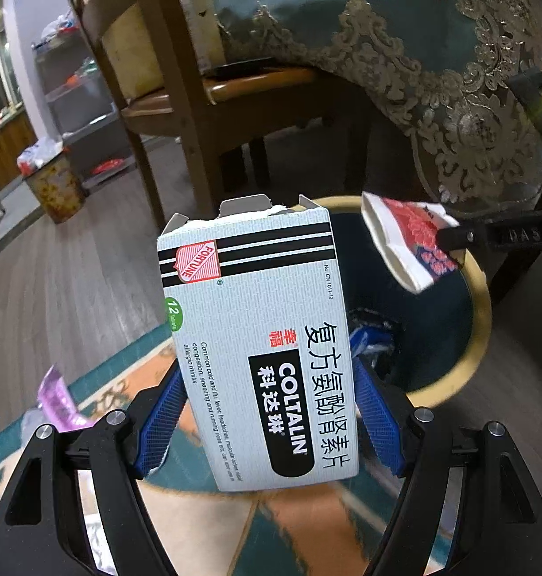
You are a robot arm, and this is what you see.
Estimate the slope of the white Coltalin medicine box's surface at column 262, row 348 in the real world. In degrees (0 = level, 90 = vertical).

40 deg.

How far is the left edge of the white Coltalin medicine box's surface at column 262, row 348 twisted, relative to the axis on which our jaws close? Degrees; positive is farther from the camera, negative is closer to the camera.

0

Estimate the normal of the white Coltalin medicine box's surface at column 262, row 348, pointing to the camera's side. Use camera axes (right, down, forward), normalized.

(0.01, 0.02, -1.00)

